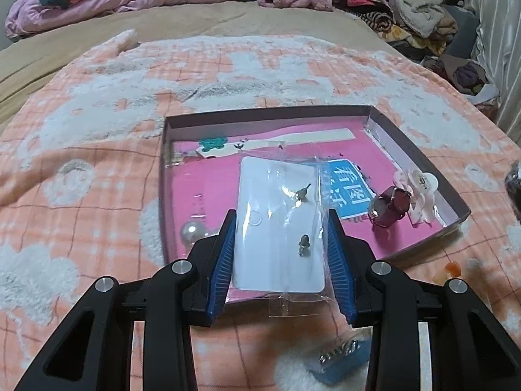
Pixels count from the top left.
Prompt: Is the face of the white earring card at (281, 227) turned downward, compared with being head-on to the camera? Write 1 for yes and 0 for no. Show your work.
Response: Normal (right, down, forward): [0.15, -0.38, -0.91]
Result: 0

